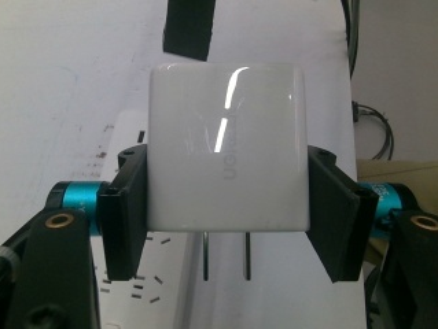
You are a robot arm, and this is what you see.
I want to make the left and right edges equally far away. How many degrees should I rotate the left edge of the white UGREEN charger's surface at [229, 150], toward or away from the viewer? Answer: turn it away from the viewer by 4 deg
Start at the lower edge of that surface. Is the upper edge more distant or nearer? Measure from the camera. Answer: more distant
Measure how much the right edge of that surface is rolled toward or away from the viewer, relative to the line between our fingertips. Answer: toward by 2 deg
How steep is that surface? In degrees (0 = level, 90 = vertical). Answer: 19 deg
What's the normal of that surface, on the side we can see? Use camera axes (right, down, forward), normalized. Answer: [0.03, -0.12, -0.99]
